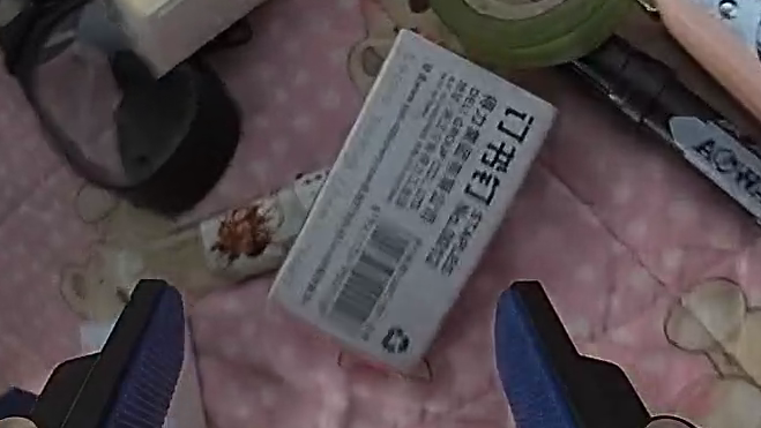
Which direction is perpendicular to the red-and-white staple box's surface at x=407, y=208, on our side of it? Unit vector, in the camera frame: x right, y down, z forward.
(-0.18, 0.14, -0.98)
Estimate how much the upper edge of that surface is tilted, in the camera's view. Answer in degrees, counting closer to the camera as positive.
7
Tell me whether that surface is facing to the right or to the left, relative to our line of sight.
to the left
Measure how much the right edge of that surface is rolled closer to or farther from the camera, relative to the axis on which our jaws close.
14° closer to the camera
